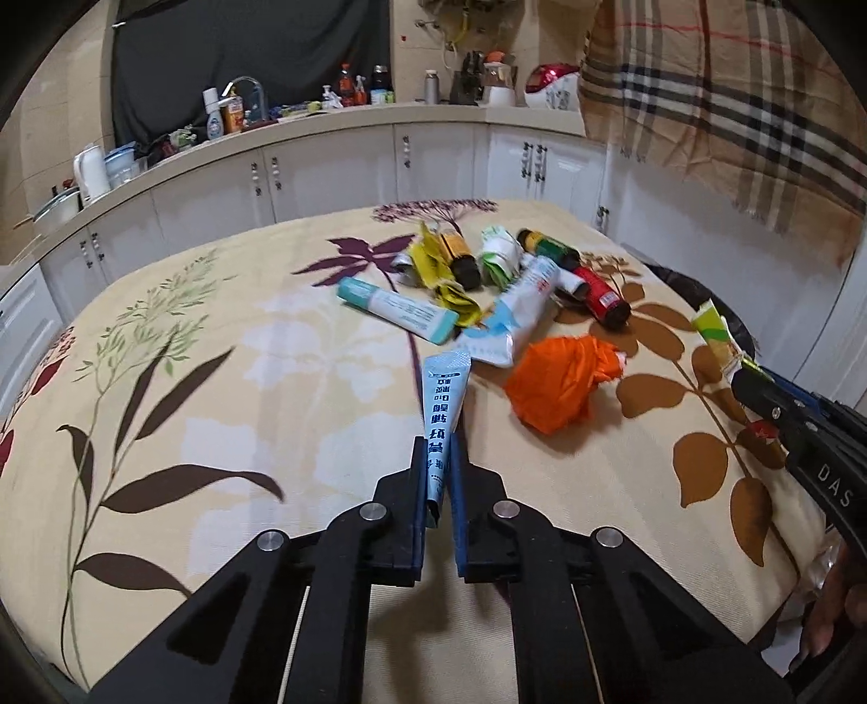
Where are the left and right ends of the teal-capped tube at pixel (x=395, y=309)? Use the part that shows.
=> (x=337, y=285) and (x=453, y=332)
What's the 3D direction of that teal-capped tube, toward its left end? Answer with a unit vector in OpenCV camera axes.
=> (-0.86, -0.39, 0.33)
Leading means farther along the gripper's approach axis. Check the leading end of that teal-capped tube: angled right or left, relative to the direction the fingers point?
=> Left.
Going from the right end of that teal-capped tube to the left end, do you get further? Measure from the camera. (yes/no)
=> Yes.
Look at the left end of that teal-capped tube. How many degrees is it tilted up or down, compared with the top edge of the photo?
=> 22 degrees up.
